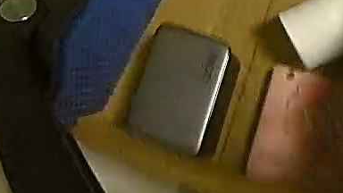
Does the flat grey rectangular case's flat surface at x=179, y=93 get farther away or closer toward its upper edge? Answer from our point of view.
Farther away

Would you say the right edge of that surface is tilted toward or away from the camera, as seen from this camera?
Toward

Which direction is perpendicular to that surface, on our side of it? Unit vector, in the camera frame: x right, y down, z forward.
[-0.26, -0.21, -0.94]

